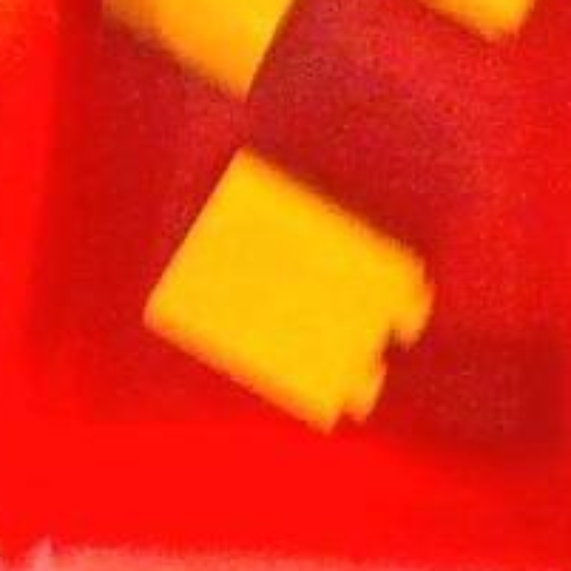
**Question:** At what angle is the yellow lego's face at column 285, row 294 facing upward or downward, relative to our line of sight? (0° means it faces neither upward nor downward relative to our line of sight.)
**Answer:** Downward by 8 deg.

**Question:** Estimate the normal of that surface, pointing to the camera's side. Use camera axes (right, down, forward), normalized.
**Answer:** x=-0.04, y=0.13, z=-0.99

